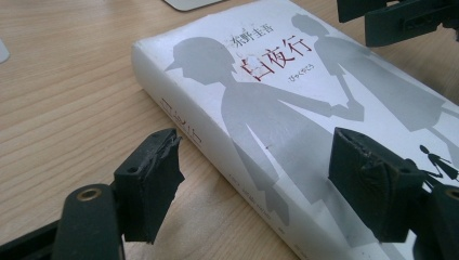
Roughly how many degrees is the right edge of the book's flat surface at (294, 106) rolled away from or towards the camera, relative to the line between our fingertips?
10° away from the camera

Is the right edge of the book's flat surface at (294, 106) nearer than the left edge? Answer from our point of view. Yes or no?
No

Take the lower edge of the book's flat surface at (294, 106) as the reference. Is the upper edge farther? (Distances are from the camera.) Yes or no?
Yes

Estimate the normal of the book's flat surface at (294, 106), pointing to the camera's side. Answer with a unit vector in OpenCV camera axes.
[0.17, -0.55, -0.82]

